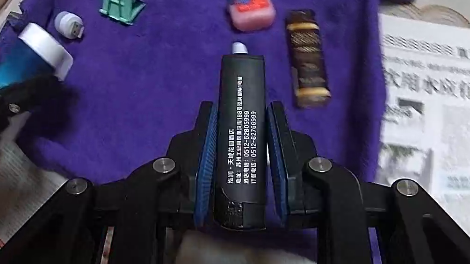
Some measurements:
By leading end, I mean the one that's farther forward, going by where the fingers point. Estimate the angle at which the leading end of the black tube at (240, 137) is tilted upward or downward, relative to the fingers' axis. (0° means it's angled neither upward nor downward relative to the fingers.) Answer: 40 degrees up
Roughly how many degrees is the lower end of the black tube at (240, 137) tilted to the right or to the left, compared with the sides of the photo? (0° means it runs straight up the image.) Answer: 0 degrees
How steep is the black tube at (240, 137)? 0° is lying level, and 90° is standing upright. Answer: 2 degrees
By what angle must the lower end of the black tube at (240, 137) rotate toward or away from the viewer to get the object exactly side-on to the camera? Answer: Turn it 17 degrees away from the viewer
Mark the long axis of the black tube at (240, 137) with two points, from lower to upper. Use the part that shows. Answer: (240, 230) and (241, 44)
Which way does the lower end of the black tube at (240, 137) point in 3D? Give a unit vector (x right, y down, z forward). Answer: [-0.01, 0.96, -0.28]
